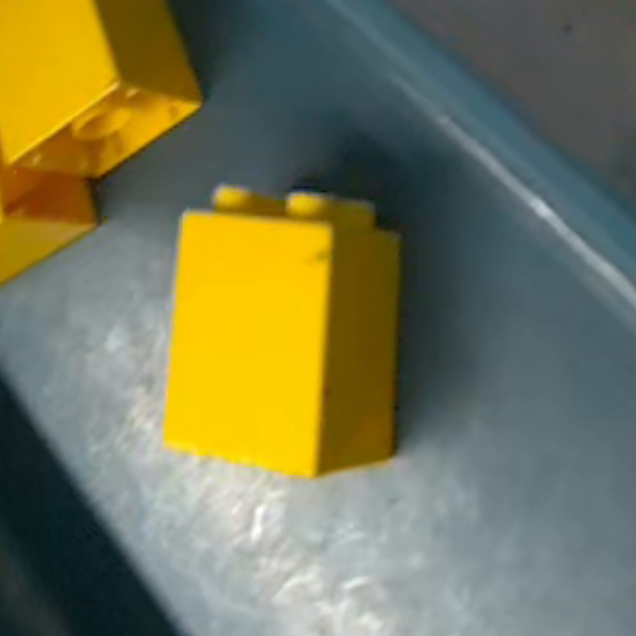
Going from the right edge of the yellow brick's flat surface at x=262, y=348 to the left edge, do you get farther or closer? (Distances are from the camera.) farther
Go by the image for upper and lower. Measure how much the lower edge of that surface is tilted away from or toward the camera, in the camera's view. away by 1°
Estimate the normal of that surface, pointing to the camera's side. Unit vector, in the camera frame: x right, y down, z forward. x=-0.47, y=0.01, z=-0.88
